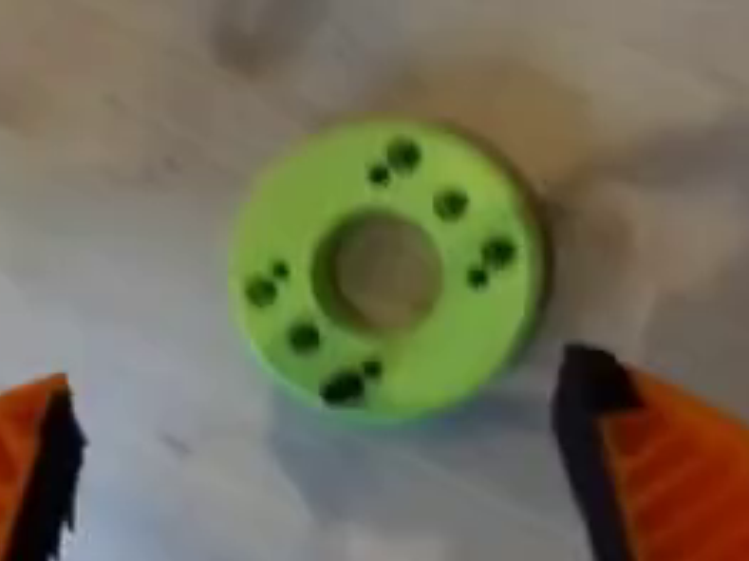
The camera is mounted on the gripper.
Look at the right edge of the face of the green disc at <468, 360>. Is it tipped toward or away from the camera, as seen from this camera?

toward

